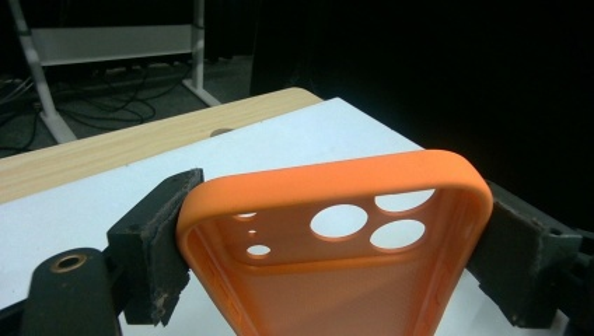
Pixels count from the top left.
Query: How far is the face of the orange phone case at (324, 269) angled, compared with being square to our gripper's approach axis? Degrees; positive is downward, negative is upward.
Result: 21
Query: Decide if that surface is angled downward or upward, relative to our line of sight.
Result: Down.
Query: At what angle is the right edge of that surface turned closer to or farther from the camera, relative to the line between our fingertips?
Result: Closer by 1 degree.
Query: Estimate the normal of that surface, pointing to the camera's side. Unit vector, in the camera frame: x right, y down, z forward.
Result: (-0.01, 0.62, -0.79)
